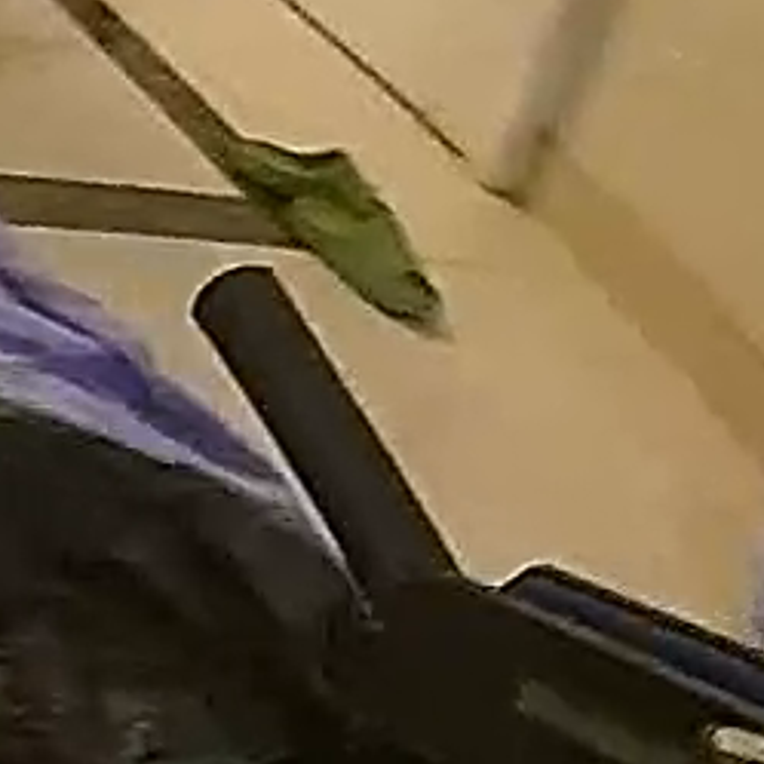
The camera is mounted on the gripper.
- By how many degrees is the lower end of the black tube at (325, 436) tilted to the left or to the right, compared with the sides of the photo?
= To the right by 32 degrees.
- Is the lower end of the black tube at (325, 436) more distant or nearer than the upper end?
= Nearer.
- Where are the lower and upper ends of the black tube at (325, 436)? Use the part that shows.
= (425, 600) and (218, 275)
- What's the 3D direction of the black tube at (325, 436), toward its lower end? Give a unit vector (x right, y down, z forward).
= [0.55, 0.75, -0.35]
